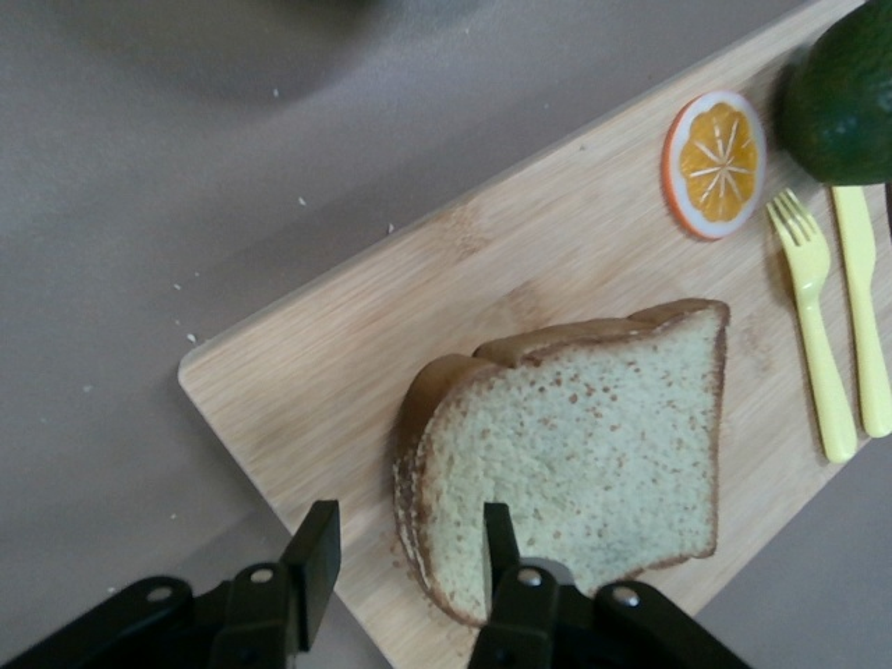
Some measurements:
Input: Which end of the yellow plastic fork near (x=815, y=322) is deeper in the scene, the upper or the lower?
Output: the lower end
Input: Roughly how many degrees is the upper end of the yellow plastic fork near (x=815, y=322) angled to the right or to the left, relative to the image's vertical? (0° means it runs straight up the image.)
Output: to the left by 10°
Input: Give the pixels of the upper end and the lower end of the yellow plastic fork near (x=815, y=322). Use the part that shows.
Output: (x=790, y=188) and (x=840, y=462)
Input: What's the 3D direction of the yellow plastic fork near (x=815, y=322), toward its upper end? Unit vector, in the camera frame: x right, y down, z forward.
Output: x=-0.43, y=-0.81, z=-0.40
